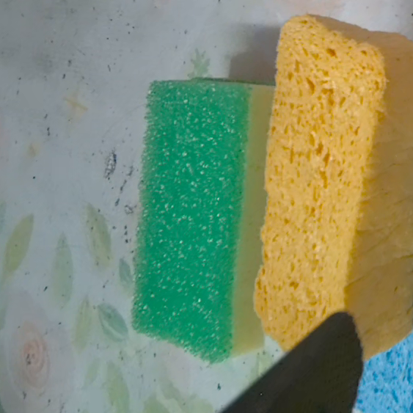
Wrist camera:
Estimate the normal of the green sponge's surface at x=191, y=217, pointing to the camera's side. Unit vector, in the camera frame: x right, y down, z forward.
x=-0.86, y=0.12, z=-0.50

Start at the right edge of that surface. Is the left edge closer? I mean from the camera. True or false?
false

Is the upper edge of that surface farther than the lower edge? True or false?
false

